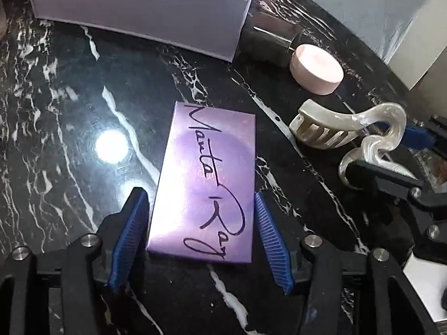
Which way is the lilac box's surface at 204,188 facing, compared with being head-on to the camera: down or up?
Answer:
Up.
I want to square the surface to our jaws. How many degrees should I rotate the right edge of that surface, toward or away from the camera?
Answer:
Turn it 7 degrees toward the camera.
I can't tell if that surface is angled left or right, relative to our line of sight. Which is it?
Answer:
Right.
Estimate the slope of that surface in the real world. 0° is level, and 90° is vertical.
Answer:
1 degree.
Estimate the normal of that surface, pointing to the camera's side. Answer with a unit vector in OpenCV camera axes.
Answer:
(0.23, -0.41, -0.88)
